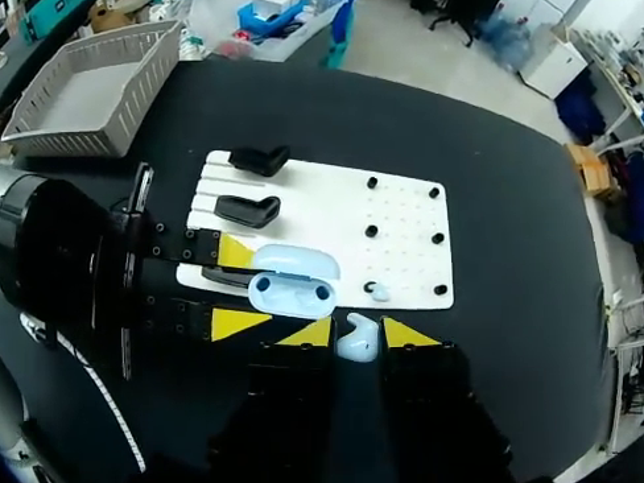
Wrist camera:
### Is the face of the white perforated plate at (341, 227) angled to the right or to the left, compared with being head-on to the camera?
Right.

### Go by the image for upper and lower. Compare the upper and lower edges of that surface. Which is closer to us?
Lower.

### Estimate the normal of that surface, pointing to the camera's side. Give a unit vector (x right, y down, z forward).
[0.11, -0.29, -0.95]

